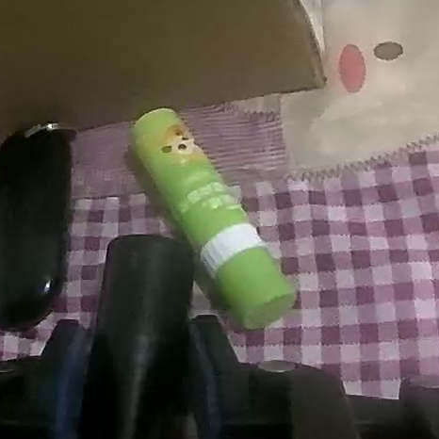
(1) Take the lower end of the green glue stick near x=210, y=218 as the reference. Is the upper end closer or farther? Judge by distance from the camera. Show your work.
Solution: Ends: upper x=145, y=114; lower x=273, y=322
Axis, lower to upper (right, down, forward): x=-0.46, y=-0.73, z=0.51
Result: Farther.
